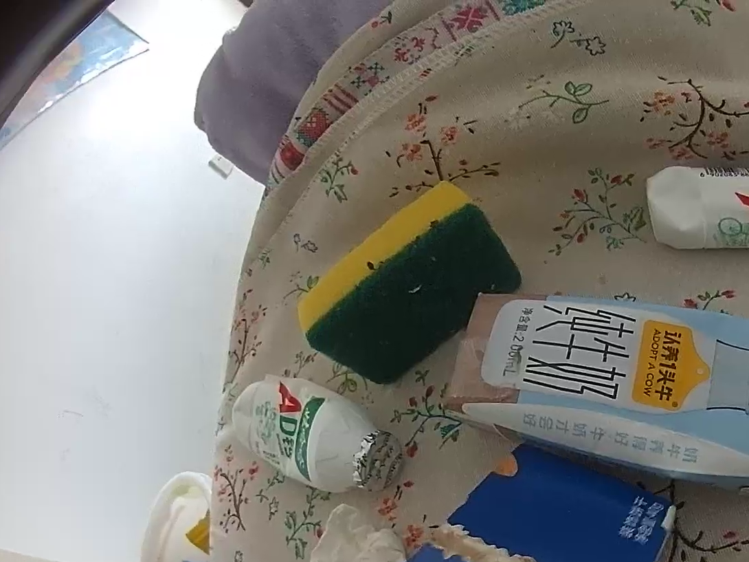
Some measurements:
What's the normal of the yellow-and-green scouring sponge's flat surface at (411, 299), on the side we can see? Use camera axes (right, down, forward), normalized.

x=0.24, y=0.55, z=-0.80

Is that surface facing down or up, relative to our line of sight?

Down

